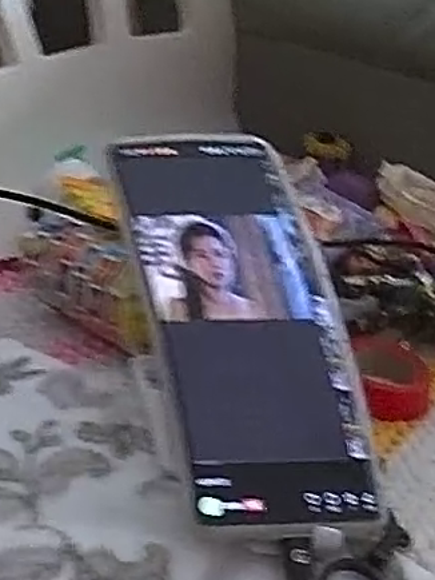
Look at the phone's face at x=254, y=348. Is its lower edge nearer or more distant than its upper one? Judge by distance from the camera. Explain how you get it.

Normal (right, down, forward): x=0.18, y=-0.53, z=-0.83
Result: Nearer.

